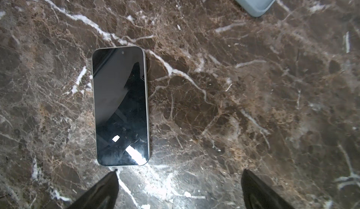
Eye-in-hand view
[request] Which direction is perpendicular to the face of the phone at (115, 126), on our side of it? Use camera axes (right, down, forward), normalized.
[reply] x=-0.03, y=-0.01, z=-1.00
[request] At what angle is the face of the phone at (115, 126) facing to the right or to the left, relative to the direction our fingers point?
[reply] to the left by 3 degrees
